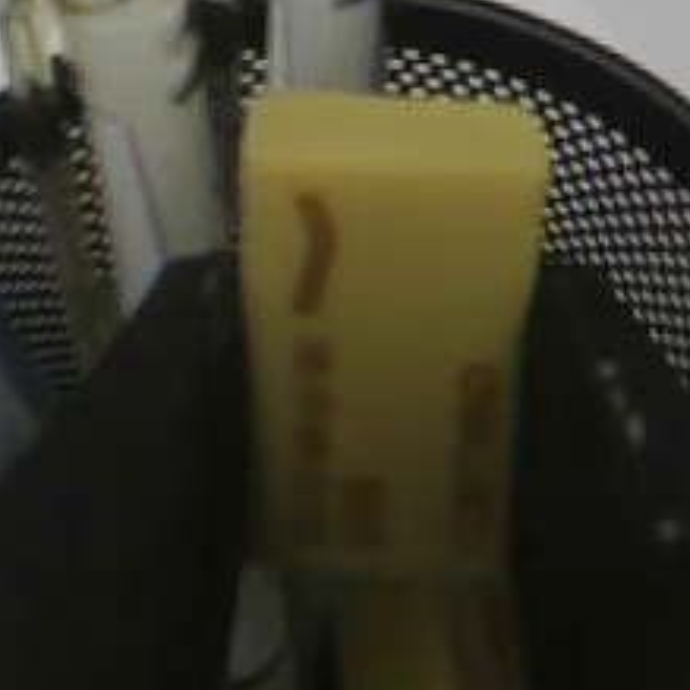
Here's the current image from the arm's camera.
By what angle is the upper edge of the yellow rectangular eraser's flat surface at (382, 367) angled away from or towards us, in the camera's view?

Towards us by 37 deg

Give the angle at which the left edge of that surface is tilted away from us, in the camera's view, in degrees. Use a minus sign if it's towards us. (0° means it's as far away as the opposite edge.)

-1

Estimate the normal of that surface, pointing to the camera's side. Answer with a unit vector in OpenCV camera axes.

x=0.00, y=0.59, z=-0.81

